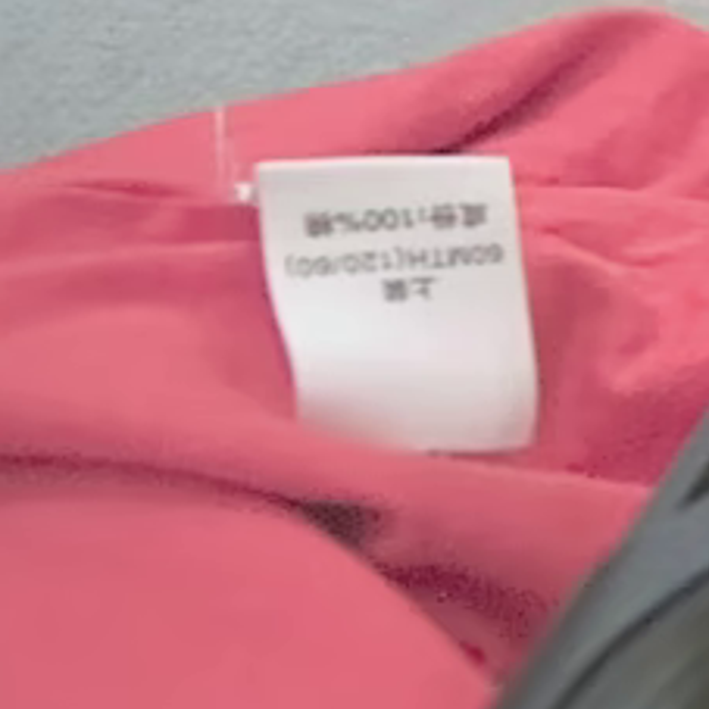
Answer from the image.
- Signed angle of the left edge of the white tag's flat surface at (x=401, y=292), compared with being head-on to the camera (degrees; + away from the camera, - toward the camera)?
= -6
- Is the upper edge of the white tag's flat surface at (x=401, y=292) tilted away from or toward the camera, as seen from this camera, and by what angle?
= 15 degrees away.
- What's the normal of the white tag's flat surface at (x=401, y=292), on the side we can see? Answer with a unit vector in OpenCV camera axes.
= x=0.07, y=-0.22, z=-0.97
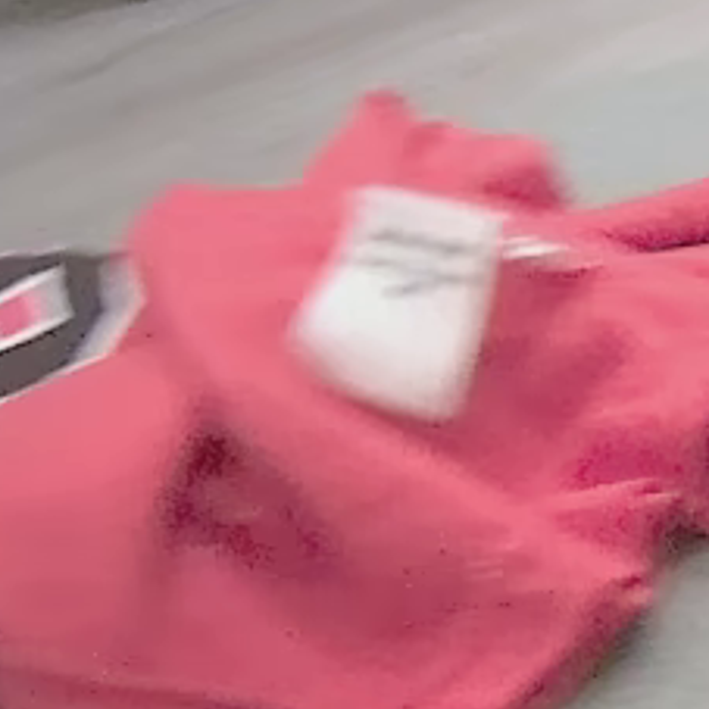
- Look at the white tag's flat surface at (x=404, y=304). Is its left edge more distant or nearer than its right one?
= More distant.
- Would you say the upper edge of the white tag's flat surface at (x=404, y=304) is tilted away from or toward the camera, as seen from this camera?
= Away.
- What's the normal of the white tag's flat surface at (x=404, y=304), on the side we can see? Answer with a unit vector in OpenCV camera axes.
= x=-0.23, y=-0.48, z=-0.84
